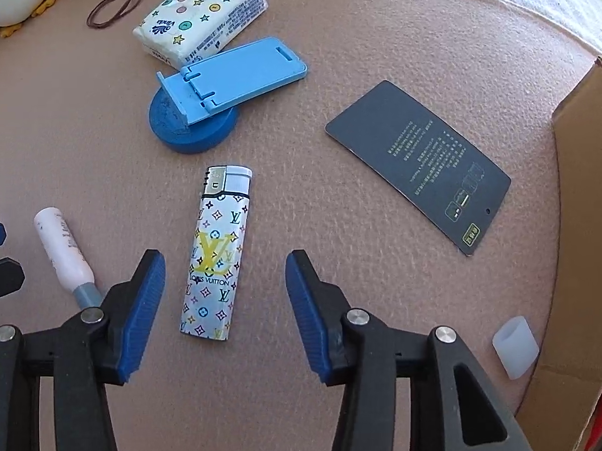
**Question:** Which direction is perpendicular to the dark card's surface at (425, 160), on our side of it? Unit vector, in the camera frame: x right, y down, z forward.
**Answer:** (-0.03, -0.17, -0.98)

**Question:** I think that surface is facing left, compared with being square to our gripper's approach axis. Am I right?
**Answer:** Yes.

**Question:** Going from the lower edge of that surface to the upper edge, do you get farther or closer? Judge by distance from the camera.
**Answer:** Farther.

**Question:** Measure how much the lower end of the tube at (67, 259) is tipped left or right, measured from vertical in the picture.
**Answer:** 26° right.

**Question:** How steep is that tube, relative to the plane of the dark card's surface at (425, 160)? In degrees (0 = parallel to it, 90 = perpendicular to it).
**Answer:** 8°.

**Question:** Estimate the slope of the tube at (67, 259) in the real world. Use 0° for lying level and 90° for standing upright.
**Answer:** 8°.

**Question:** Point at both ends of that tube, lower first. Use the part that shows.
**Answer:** (93, 308) and (44, 208)

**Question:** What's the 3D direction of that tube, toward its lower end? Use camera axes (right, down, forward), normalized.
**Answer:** (0.62, 0.79, -0.02)

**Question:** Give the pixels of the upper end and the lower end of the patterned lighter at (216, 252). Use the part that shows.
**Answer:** (228, 164) and (204, 338)

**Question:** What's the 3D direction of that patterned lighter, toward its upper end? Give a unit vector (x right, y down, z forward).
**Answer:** (0.09, -0.99, 0.14)

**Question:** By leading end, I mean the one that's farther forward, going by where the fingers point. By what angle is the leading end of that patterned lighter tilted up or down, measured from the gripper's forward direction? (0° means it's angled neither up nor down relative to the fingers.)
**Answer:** 60° up.

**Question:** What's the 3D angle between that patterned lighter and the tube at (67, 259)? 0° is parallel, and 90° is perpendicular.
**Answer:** 43°.

